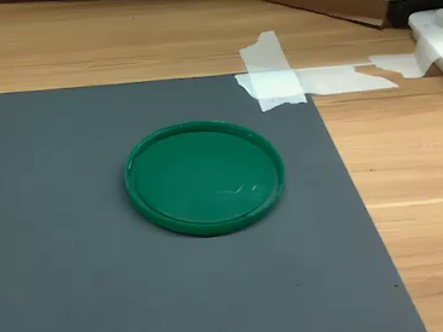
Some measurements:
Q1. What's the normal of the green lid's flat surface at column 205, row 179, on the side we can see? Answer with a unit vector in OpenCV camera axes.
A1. [0.01, -0.78, -0.63]

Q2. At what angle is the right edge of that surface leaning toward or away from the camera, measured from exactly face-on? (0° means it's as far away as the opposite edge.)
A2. 0°

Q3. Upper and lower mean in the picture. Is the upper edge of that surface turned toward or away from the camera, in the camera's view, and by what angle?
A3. 50° away

